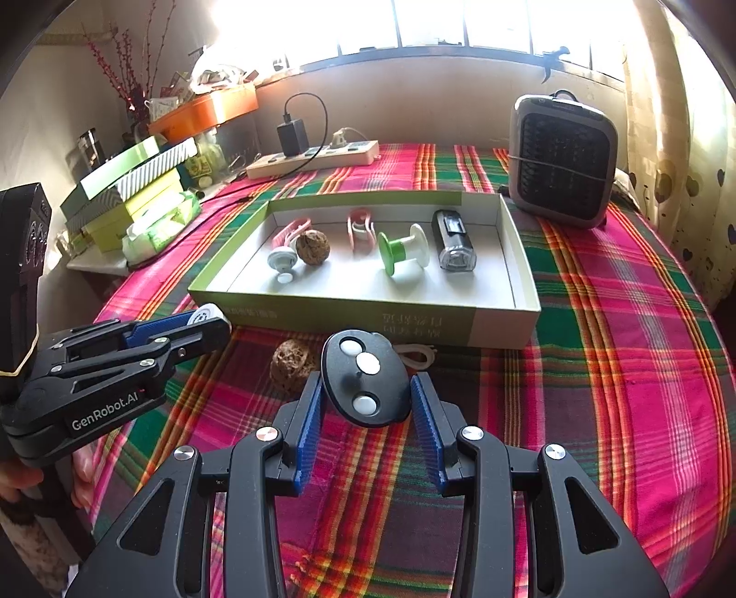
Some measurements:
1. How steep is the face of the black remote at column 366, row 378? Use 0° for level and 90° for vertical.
27°
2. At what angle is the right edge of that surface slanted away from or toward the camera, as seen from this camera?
Away from the camera by 20°
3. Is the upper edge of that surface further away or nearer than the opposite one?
Further away
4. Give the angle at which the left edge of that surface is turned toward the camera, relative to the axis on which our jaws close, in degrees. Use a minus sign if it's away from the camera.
18
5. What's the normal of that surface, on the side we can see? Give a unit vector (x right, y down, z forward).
[0.32, -0.59, -0.75]
